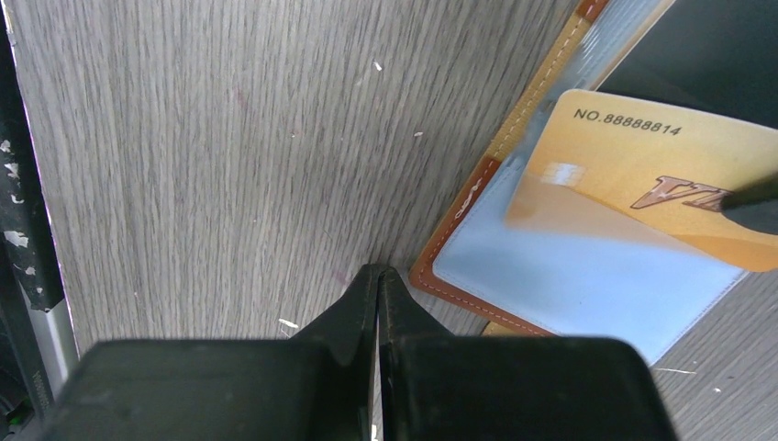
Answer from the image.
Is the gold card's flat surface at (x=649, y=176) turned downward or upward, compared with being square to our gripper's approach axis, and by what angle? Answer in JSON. {"direction": "down", "degrees": 1}
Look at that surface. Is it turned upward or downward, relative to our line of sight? down
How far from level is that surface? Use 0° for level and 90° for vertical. 23°
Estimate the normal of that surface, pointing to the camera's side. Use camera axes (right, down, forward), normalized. [-0.25, 0.74, -0.62]
